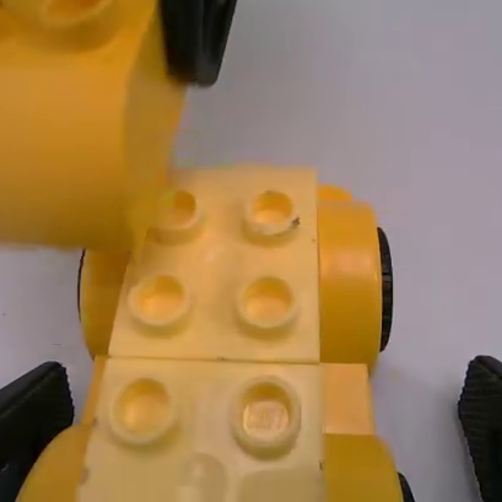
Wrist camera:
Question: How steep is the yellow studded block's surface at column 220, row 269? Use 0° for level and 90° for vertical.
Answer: 3 deg.

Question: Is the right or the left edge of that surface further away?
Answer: Left.

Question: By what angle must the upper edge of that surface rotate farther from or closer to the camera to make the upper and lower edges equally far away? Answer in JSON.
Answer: {"turn": "closer", "degrees": 26}

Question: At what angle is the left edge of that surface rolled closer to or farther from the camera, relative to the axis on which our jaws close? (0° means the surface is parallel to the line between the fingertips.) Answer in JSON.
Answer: {"direction": "farther", "degrees": 3}

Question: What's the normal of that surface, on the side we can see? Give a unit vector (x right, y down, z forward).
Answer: [-0.09, -0.47, -0.88]

